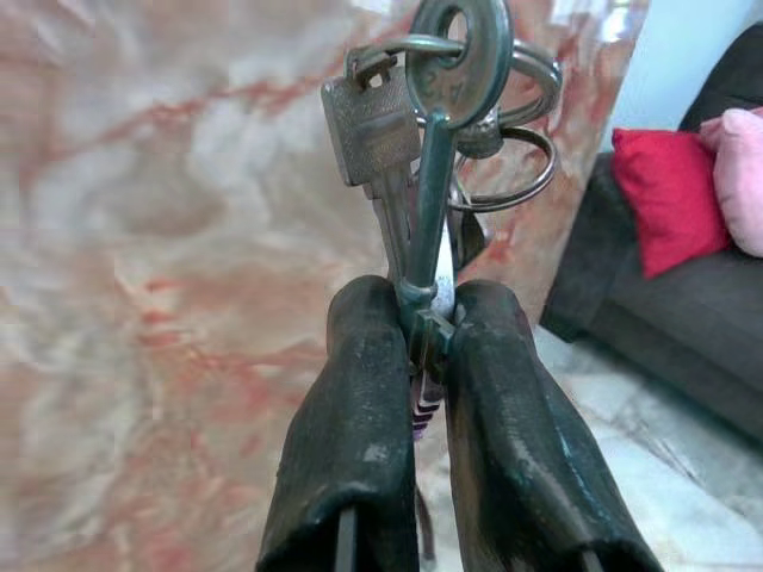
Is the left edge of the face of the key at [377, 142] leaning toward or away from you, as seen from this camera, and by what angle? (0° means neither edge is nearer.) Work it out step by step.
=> Normal (right, down, forward): x=-0.12, y=0.20, z=-0.97
Result: away from me by 7°
